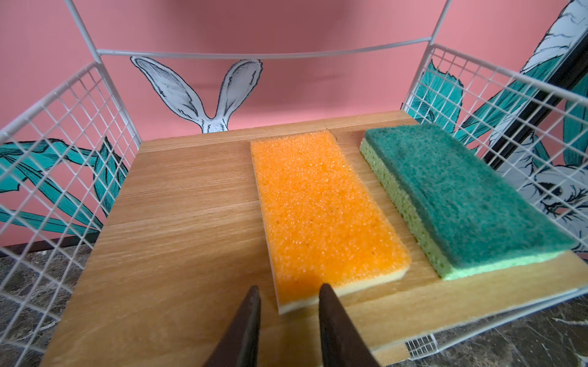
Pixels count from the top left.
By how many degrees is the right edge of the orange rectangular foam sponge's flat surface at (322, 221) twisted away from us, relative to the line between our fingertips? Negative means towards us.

-2

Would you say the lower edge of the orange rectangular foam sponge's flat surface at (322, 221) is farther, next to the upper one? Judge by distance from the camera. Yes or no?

No.

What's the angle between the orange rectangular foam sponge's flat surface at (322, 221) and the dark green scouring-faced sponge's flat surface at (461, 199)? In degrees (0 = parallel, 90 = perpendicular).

2 deg.

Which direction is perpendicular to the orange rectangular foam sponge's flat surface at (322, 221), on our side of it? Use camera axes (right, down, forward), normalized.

(0.00, -0.68, -0.74)

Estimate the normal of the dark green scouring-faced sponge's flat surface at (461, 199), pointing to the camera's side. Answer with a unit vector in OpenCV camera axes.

(0.00, -0.70, -0.72)

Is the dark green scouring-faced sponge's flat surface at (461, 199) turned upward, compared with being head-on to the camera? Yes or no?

Yes.

